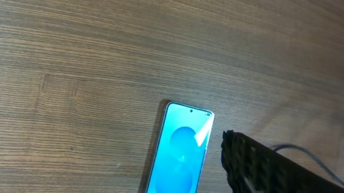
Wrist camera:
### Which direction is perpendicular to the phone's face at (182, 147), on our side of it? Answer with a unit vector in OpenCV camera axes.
[0.47, 0.14, -0.87]

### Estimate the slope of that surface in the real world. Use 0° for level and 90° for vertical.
3°

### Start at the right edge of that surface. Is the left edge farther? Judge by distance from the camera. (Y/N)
N

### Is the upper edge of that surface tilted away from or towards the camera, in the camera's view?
Towards

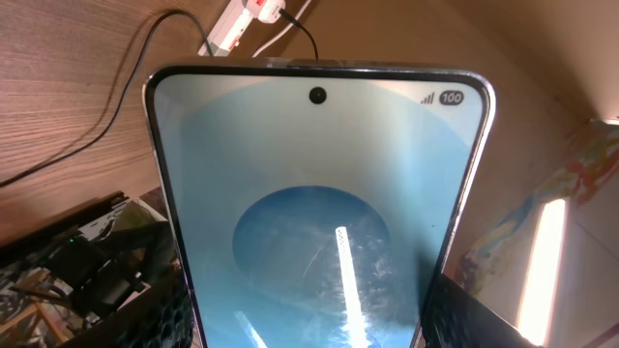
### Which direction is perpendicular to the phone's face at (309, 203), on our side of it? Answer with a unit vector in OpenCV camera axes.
[-0.04, 0.44, -0.90]

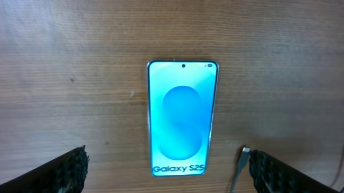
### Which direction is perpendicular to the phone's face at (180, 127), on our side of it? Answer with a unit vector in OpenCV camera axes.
[0.10, 0.34, -0.94]

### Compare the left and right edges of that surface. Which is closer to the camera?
Left

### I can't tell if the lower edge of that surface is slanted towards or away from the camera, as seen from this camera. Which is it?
Away

